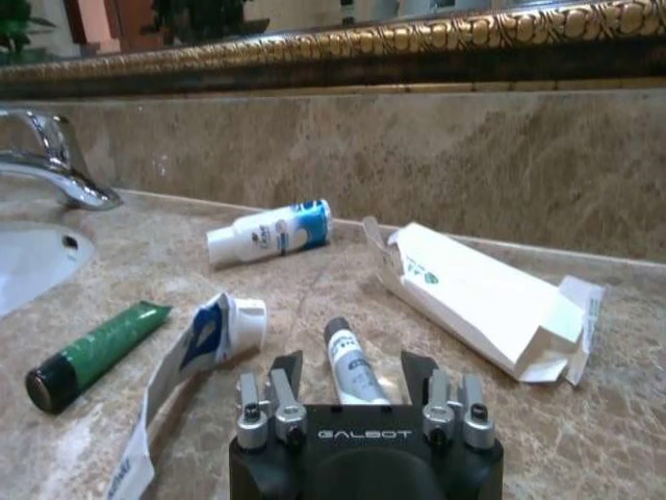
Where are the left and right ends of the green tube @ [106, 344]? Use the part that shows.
[31, 400] and [166, 300]
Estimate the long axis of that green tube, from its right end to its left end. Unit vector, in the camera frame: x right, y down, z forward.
x=-0.32, y=0.32, z=-0.89
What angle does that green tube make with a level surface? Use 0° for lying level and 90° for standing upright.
82 degrees.
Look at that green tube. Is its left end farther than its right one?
Nope.
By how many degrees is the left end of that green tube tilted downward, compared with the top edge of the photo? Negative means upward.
37
